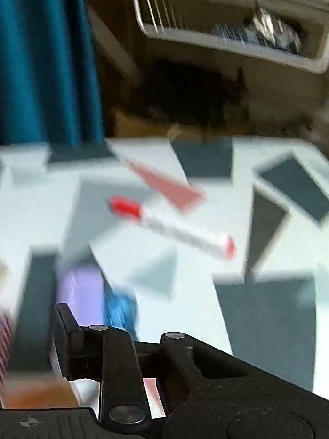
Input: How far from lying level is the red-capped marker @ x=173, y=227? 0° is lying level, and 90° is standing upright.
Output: 0 deg
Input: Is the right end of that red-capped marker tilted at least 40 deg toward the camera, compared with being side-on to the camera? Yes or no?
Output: no
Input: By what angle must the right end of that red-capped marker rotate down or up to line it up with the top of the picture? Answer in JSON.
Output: {"turn": "up", "degrees": 22}
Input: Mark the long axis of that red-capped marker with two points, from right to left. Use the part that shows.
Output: x=236, y=253 and x=108, y=201
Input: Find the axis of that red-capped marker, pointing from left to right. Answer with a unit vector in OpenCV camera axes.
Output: (0.90, 0.34, -0.28)
